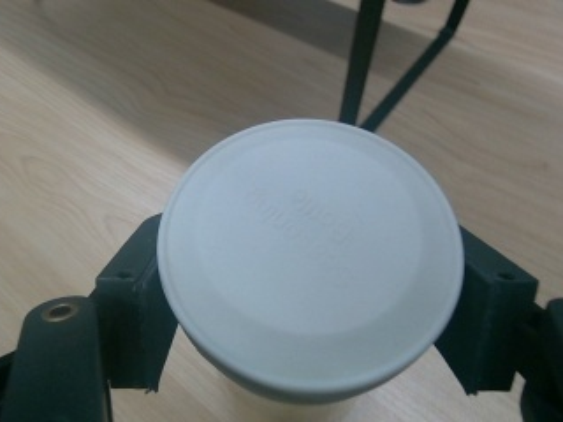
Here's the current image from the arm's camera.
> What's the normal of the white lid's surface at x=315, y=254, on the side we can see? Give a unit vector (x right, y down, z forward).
x=0.03, y=-0.51, z=-0.86
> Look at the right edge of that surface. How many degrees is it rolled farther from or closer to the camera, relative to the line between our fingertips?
Closer to the camera by 1°.
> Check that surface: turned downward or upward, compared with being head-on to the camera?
Upward.
